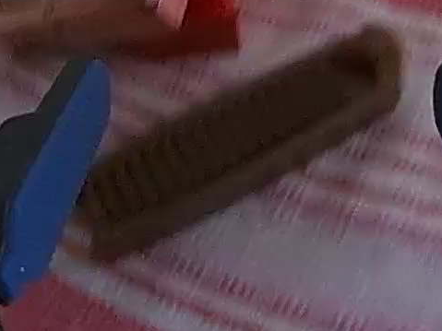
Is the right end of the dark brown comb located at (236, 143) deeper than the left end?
yes
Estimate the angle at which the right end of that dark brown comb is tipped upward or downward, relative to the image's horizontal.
28 degrees upward
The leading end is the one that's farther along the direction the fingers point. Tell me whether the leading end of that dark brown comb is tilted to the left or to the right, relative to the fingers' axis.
to the right
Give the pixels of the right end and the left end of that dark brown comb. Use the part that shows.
(404, 44) and (61, 228)
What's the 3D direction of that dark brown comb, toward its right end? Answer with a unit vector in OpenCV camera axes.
(0.87, -0.49, 0.09)
